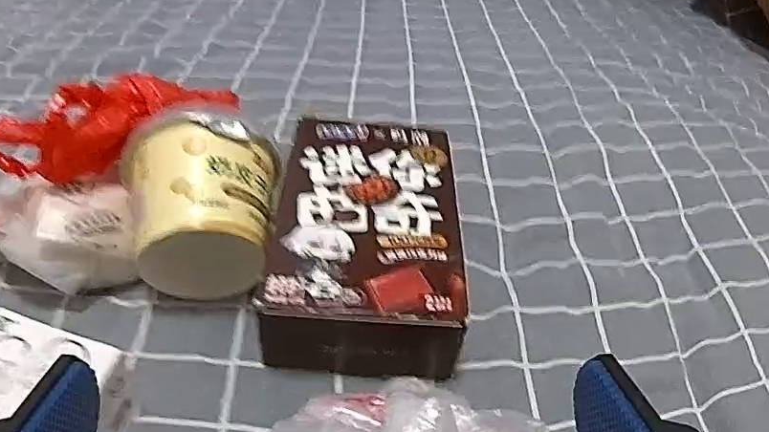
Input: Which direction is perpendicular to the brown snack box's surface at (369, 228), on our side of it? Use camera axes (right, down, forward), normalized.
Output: x=0.10, y=-0.75, z=-0.65
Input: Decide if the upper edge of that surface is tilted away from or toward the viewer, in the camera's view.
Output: away
